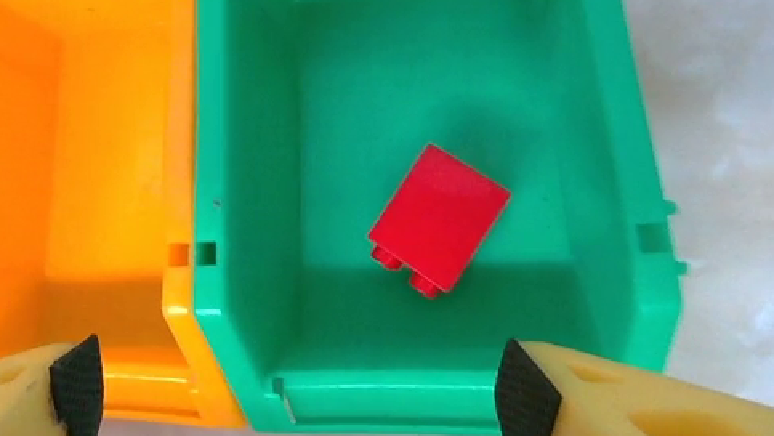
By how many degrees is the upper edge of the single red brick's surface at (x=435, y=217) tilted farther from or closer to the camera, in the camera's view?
farther by 5°
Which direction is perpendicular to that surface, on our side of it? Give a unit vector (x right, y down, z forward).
[-0.16, -0.09, -0.98]
